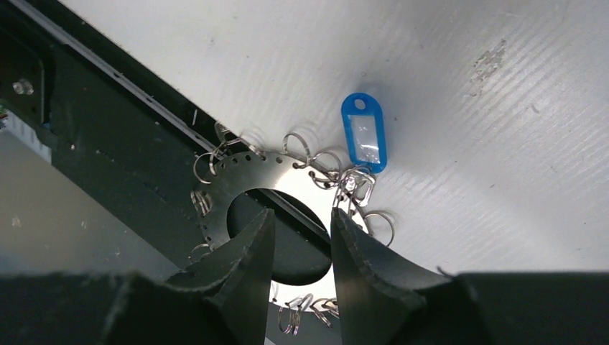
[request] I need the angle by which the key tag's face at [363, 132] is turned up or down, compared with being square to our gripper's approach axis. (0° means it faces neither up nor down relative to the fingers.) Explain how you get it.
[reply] Normal (right, down, forward): x=-0.40, y=0.60, z=-0.69
Fingers: x=0.00, y=-0.77, z=0.64
Result: 9 degrees up
